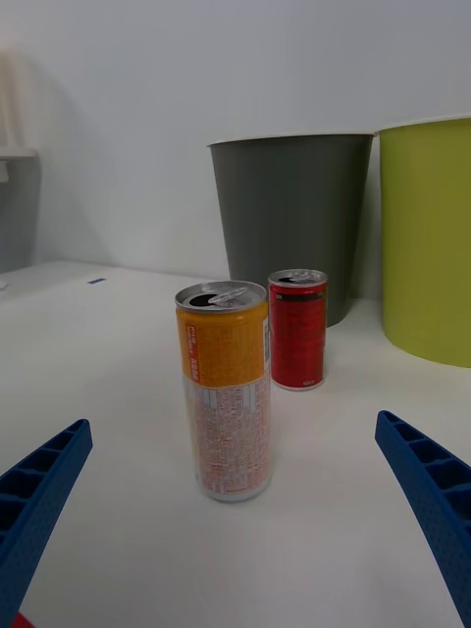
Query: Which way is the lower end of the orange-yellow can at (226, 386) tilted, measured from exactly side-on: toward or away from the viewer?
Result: away
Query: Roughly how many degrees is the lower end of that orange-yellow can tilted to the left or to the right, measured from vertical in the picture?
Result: right by 5°
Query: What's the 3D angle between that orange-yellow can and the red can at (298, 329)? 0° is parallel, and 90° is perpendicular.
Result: 1°
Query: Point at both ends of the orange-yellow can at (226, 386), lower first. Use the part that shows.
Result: (237, 500) and (217, 281)
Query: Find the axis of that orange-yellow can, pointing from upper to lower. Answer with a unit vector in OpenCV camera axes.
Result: [0.07, 0.94, 0.35]
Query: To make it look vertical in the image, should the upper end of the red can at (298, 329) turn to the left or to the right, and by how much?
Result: 0°
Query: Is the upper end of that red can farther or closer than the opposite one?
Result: closer
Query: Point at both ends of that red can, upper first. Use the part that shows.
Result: (298, 269) and (298, 389)
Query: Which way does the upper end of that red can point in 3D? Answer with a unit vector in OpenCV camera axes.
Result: [-0.06, -0.93, -0.36]
